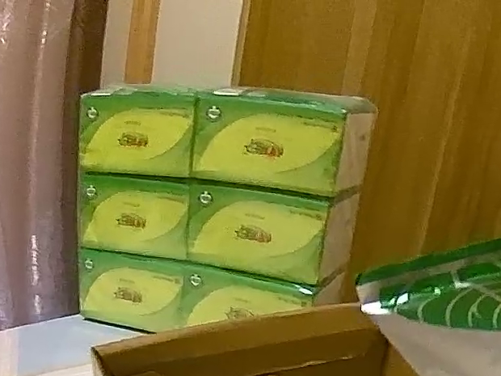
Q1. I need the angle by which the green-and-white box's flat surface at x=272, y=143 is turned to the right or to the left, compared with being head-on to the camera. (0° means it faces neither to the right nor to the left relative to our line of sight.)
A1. Left by 22°

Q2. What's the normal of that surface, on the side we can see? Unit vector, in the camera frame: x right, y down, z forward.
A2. x=-0.40, y=0.12, z=-0.91

